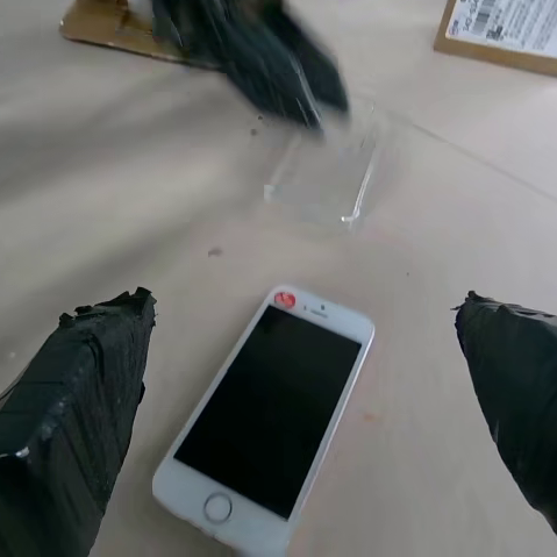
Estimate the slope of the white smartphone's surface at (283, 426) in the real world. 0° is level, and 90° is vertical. 2 degrees
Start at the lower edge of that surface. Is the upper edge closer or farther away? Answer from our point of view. Farther away
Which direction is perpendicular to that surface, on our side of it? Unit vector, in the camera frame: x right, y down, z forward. x=0.11, y=-0.65, z=-0.75
